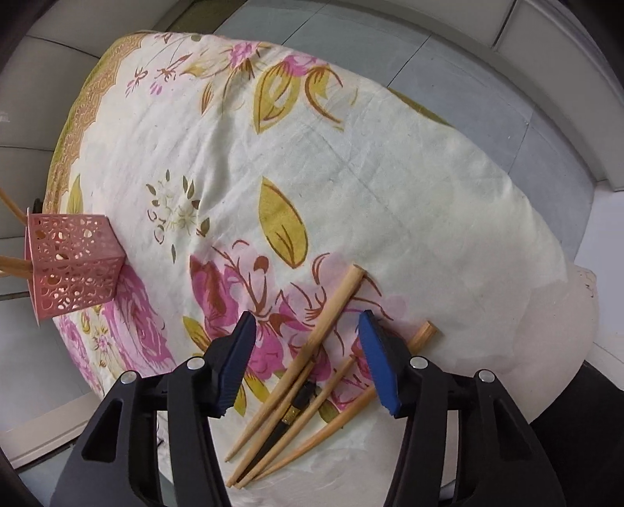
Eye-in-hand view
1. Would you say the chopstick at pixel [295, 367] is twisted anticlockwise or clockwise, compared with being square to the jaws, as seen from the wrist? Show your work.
Ends: upper [359, 266]; lower [226, 461]
Axis, lower to upper (right, down, forward): x=0.47, y=-0.87, z=-0.17
Fingers: x=-0.02, y=-0.24, z=0.97
Result: Clockwise
